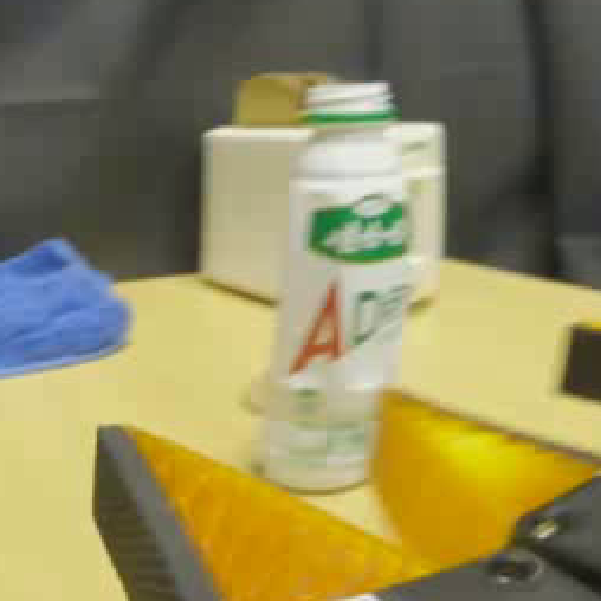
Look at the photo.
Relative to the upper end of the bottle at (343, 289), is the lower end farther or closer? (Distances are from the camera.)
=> farther
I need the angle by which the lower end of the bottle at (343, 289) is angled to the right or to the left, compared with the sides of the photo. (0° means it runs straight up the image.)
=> left by 6°
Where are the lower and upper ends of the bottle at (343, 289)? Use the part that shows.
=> (306, 490) and (352, 84)
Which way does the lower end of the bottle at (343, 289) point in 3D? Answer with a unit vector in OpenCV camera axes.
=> (-0.07, 0.98, 0.17)
